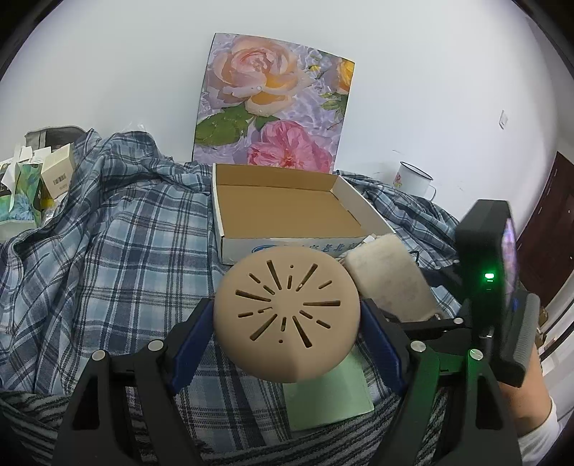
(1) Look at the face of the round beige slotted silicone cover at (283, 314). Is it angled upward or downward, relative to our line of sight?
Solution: Up
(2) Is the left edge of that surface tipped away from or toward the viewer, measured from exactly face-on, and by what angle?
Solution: Away by 1 degree
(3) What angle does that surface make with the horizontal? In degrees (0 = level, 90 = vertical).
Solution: 15 degrees
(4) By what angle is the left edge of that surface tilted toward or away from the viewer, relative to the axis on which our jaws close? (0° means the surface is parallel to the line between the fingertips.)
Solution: Away by 1 degree
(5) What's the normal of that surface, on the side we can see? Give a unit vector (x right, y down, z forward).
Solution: (-0.01, -0.68, -0.74)
